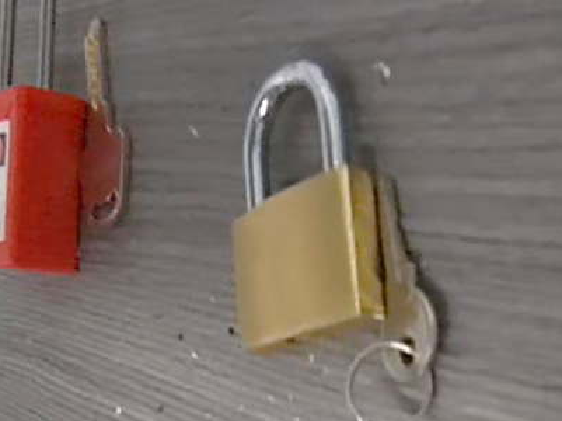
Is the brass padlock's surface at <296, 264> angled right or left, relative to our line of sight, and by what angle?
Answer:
left by 49 degrees
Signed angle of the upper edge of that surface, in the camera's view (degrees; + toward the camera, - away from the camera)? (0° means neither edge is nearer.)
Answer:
-8
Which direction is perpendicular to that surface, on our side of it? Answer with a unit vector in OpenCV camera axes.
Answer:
[-0.76, -0.13, -0.64]
